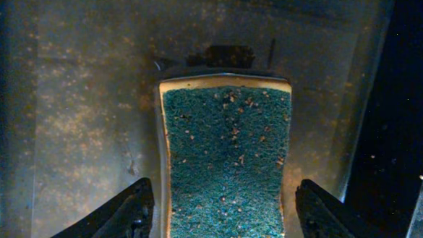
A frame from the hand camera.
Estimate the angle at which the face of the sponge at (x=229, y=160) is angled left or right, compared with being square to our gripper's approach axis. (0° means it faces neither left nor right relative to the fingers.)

2° right

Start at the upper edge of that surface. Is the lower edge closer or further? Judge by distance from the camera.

Further

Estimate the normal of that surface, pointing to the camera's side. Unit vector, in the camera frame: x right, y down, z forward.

[-0.02, 0.19, -0.98]

